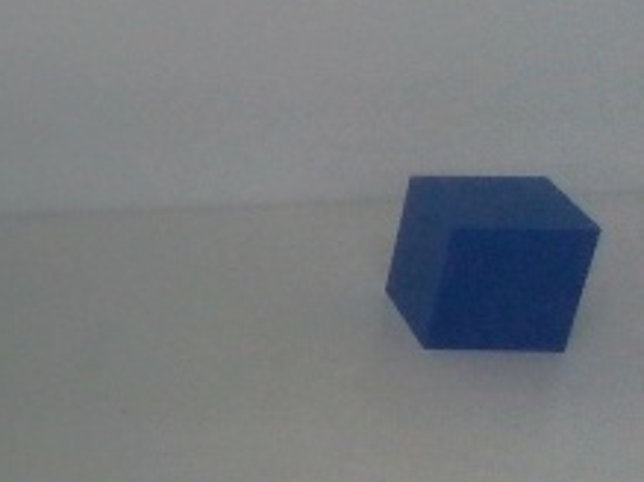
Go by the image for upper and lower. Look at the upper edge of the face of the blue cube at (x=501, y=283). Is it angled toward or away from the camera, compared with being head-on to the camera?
Toward.
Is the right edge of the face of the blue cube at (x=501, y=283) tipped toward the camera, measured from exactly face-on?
Nope.
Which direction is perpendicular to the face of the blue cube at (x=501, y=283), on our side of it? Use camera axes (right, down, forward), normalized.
[0.20, 0.47, -0.86]
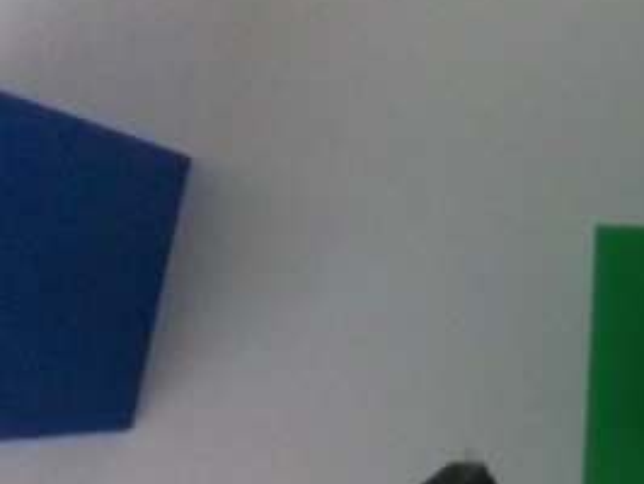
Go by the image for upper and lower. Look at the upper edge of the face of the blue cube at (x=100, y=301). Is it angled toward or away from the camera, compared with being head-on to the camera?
Toward.
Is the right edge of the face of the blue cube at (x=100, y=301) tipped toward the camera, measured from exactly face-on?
Nope.
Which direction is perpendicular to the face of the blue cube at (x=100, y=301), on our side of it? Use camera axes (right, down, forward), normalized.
[0.88, 0.17, -0.44]
